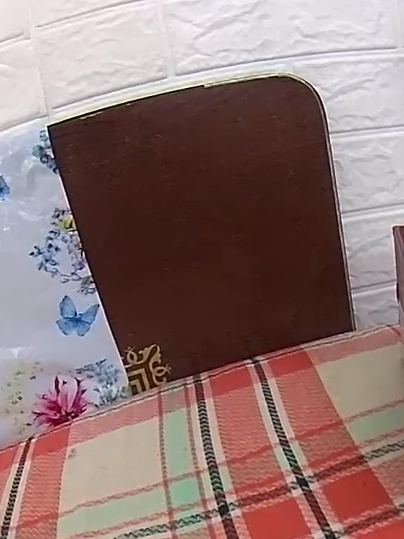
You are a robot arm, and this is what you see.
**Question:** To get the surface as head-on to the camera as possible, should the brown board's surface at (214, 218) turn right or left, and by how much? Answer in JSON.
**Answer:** {"turn": "left", "degrees": 7}

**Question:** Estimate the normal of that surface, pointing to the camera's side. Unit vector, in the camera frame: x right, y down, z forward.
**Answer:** [0.11, 0.20, -0.97]

